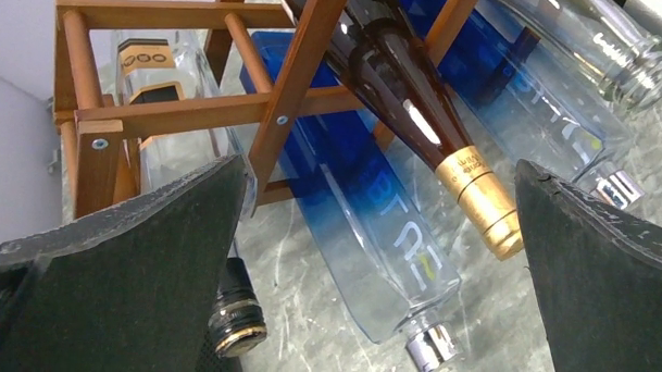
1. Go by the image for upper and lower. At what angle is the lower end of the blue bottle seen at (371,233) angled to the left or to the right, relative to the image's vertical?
To the right by 28°.
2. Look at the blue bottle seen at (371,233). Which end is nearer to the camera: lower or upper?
The lower end.
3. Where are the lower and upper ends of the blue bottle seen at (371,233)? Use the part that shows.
(440,365) and (308,113)
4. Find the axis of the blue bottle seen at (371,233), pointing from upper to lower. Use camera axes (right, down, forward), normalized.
x=0.38, y=0.75, z=-0.54
